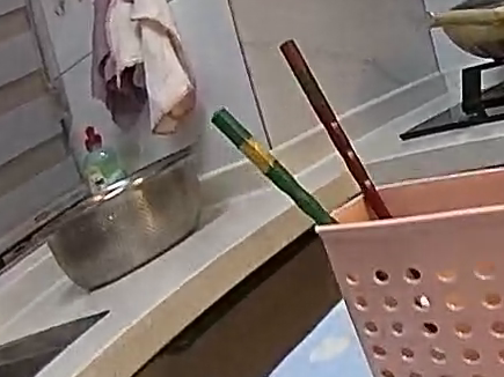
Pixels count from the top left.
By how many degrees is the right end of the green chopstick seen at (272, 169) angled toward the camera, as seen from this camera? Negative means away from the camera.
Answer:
-2
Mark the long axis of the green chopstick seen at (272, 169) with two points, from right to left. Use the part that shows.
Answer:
(330, 226) and (214, 112)
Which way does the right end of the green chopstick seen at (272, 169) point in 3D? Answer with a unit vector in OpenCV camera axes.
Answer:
[0.73, 0.68, 0.04]
